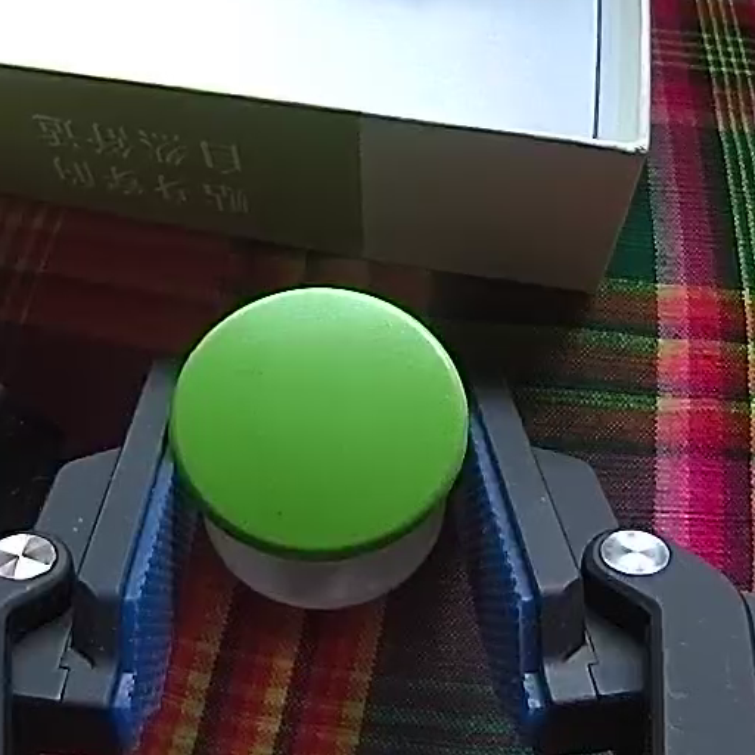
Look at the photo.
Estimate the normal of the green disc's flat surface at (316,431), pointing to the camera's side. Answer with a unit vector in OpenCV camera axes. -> x=0.01, y=-0.44, z=-0.90
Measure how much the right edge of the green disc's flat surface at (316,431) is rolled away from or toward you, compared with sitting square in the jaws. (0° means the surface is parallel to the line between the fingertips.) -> toward by 3°
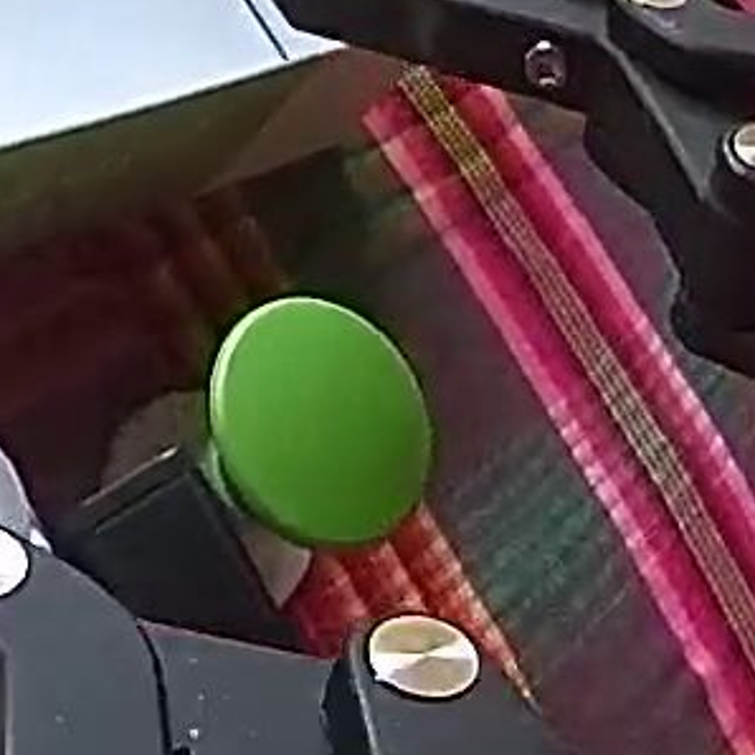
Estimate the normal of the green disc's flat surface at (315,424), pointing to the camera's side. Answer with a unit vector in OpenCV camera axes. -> x=0.55, y=-0.45, z=-0.70
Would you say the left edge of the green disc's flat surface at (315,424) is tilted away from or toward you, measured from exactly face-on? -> toward
